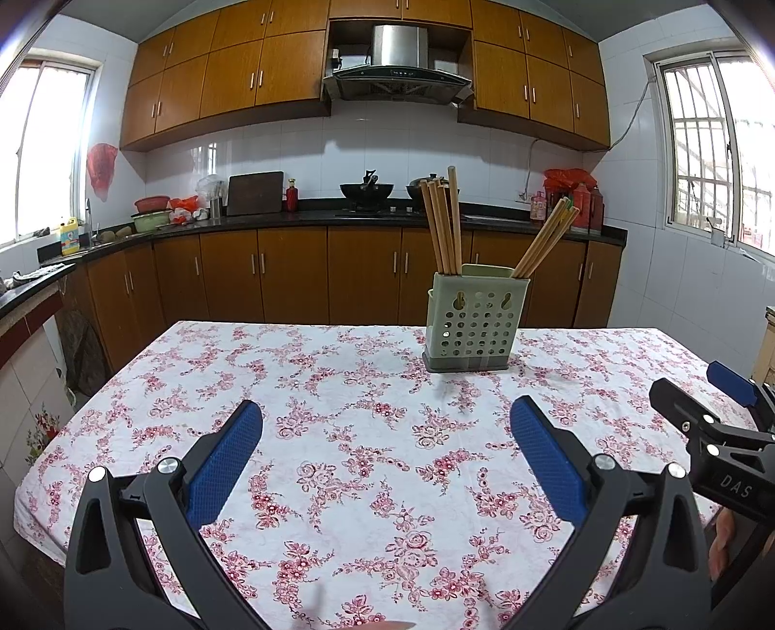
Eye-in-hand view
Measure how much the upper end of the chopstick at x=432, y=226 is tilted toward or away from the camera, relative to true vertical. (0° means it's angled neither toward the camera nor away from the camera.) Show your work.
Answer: Ends: upper x=423, y=179; lower x=441, y=273
Axis, lower to upper (right, down, forward): x=-0.24, y=-0.67, z=-0.70
Up: x=0.04, y=-0.93, z=-0.37
Result: Toward by 26°
